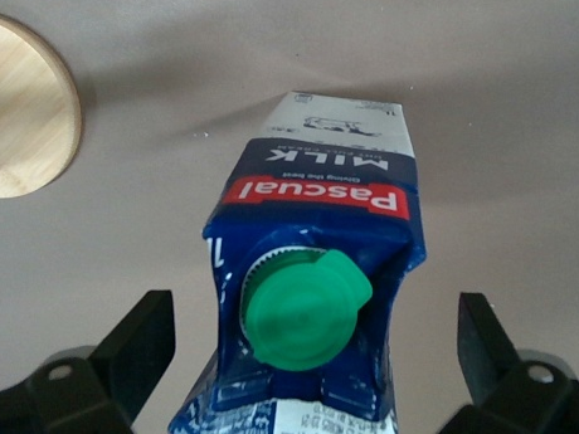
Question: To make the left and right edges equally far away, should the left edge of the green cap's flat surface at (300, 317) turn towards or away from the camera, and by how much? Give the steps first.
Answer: Normal (right, down, forward): (-0.05, 0.25, -0.97)
Result: Turn it towards the camera by 1 degree

